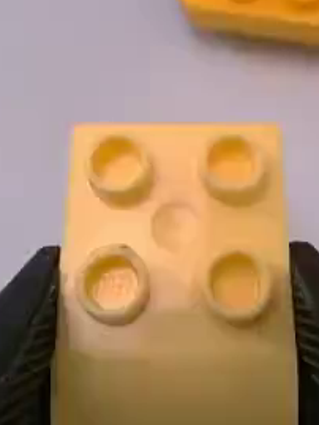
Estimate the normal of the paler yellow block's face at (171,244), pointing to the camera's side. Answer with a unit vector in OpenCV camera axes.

(-0.06, -0.20, -0.98)

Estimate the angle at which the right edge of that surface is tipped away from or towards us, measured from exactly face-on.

towards us by 2 degrees

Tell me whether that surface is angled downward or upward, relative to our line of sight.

upward

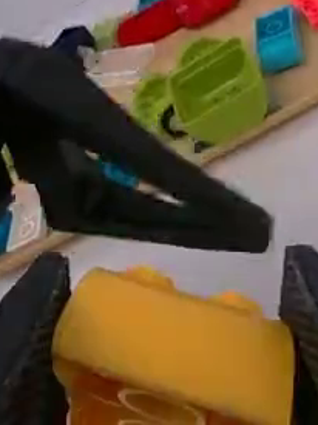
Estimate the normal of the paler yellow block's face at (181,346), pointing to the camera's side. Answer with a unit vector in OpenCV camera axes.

(0.05, -0.53, -0.84)

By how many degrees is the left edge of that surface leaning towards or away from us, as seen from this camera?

towards us by 5 degrees

